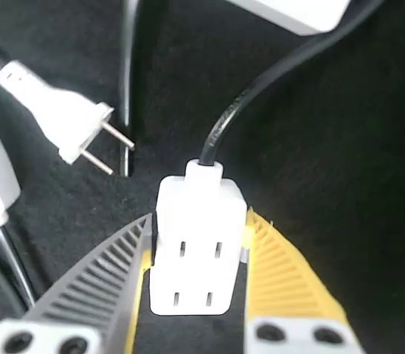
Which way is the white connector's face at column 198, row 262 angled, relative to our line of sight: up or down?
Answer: down
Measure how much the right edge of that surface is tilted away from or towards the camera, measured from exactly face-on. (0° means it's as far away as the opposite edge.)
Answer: away from the camera by 5°
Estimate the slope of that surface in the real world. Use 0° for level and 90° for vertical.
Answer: 3°
